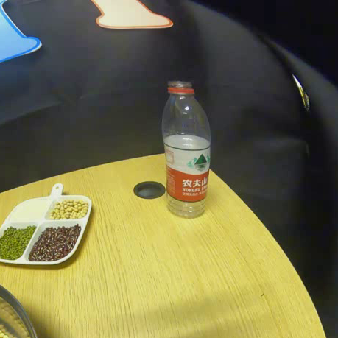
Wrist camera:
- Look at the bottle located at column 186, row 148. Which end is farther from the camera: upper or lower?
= lower
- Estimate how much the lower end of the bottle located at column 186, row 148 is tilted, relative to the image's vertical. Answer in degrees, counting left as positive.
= -4
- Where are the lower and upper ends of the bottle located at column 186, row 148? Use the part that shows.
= column 186, row 217 and column 176, row 81
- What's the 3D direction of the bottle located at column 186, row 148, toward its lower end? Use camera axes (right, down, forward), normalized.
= x=0.01, y=0.95, z=0.30
